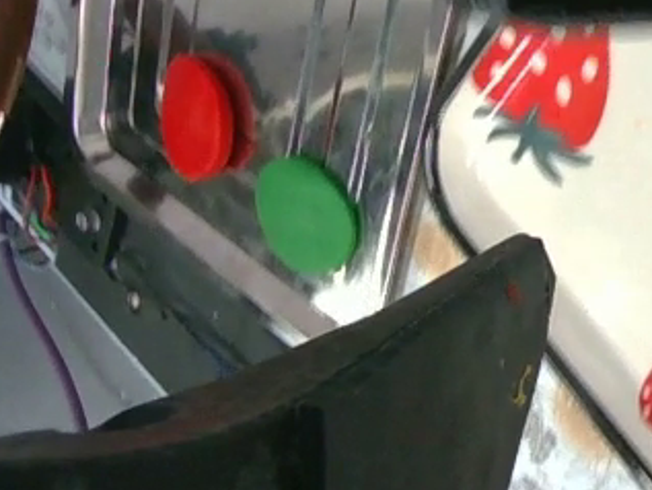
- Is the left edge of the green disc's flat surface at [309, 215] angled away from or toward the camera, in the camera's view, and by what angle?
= 50 degrees away from the camera
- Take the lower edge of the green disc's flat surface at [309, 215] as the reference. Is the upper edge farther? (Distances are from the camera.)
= No
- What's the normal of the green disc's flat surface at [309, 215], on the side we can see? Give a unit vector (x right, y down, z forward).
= x=-0.73, y=0.28, z=-0.62
